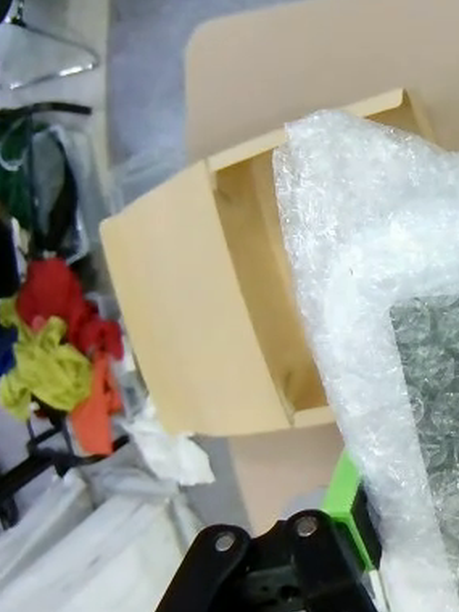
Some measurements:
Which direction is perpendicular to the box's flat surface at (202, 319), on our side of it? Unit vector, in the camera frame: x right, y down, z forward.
x=-0.68, y=0.26, z=-0.68

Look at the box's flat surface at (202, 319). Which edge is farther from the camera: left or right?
left

